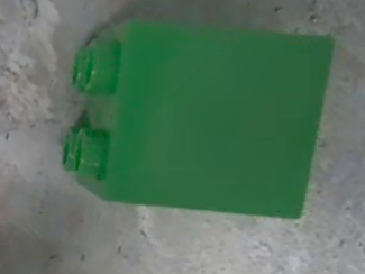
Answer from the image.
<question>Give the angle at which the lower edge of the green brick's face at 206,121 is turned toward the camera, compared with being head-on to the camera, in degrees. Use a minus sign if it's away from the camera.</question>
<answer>-2</answer>
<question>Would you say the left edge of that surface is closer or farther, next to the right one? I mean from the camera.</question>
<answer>Closer</answer>
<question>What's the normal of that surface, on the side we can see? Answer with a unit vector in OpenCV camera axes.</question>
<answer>x=0.30, y=0.05, z=-0.95</answer>
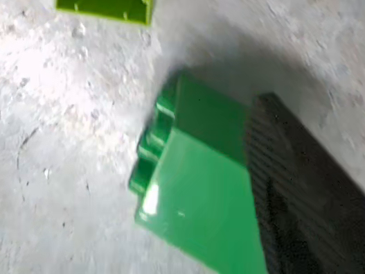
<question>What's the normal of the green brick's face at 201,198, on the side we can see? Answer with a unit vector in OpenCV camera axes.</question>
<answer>x=0.06, y=0.54, z=-0.84</answer>
